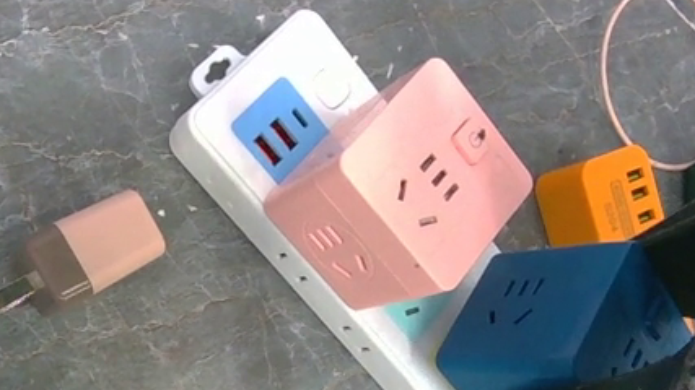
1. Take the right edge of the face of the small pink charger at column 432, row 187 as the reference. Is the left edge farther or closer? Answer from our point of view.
closer
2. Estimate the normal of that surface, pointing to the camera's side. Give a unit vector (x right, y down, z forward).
(0.52, -0.22, -0.83)
